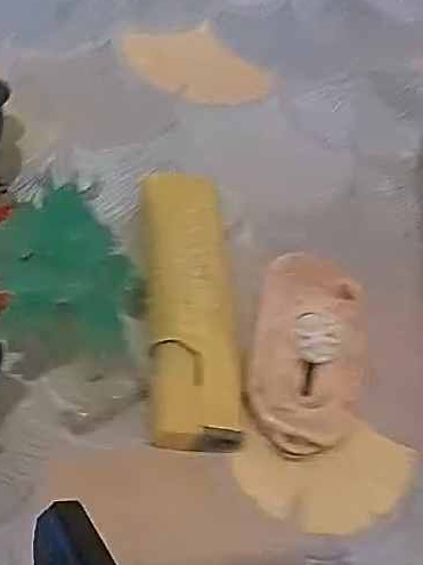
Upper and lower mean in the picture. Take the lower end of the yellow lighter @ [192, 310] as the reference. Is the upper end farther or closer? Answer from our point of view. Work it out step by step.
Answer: Ends: upper [175, 170]; lower [200, 450]
Axis, lower to upper (right, down, forward): [-0.10, -0.84, 0.54]
Result: Farther
